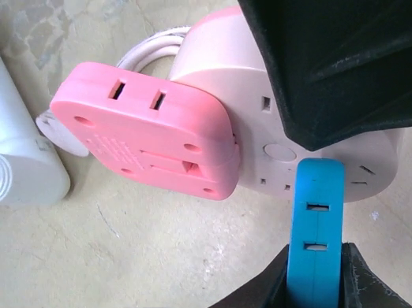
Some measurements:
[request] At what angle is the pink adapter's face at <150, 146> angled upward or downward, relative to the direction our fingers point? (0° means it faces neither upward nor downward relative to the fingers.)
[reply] 11 deg down.
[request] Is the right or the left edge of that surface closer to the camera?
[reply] Right.
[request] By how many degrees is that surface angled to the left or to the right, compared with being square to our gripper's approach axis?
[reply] 10 deg left.
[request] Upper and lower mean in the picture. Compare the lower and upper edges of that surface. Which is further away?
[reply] Lower.
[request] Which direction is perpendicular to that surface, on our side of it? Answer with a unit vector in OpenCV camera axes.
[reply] [-0.36, 0.79, -0.49]
